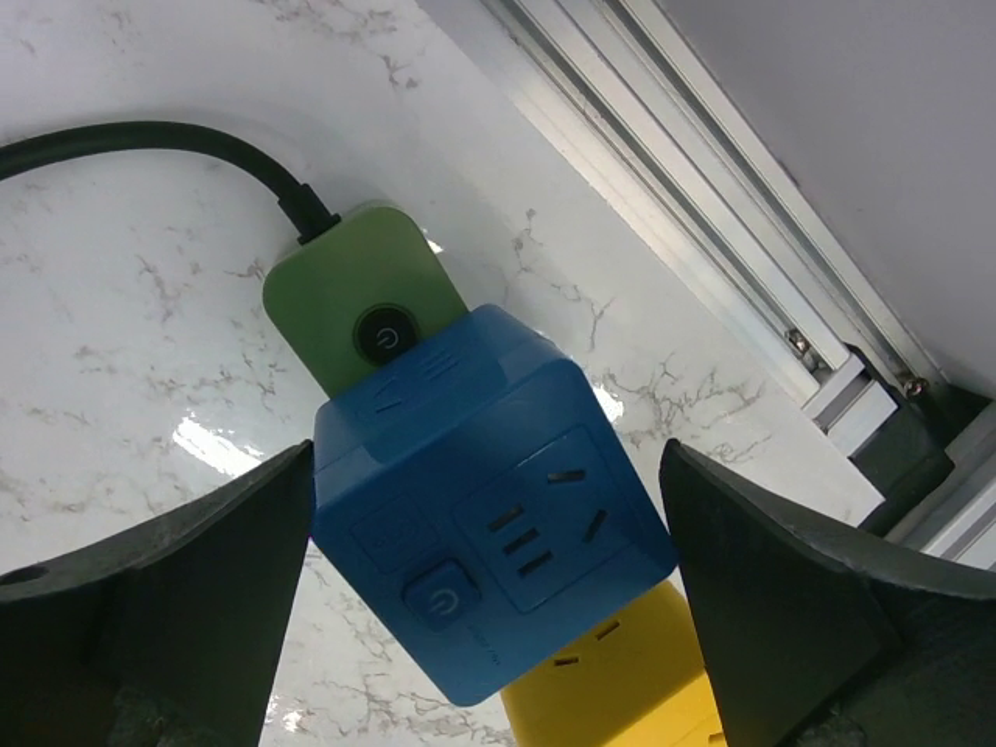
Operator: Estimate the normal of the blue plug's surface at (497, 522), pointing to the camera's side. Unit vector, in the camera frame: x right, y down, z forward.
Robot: x=0.20, y=0.24, z=-0.95
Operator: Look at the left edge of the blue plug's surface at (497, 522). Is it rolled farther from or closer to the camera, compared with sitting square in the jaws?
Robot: closer
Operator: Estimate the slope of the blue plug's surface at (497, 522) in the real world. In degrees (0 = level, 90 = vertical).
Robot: 3°
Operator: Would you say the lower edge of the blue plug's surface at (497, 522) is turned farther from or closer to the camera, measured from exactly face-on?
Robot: farther
